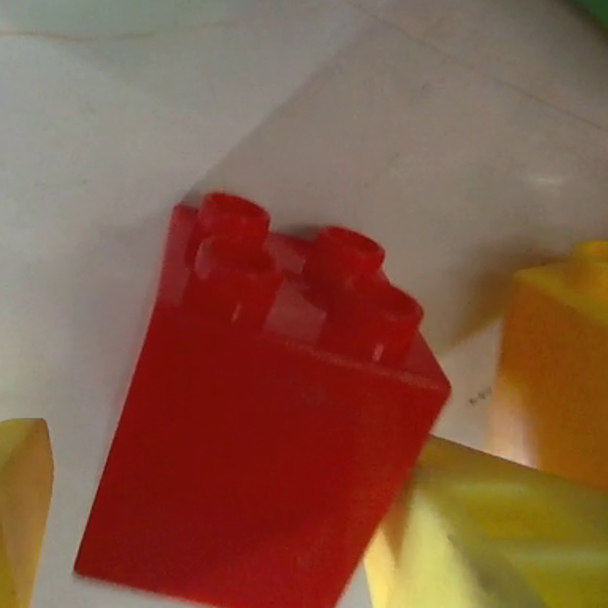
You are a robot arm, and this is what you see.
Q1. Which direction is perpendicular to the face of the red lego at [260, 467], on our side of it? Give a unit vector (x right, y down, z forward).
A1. x=0.11, y=0.46, z=-0.88

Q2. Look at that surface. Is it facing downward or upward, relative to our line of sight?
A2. Downward

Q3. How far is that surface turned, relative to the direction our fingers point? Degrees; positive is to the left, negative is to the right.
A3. 2

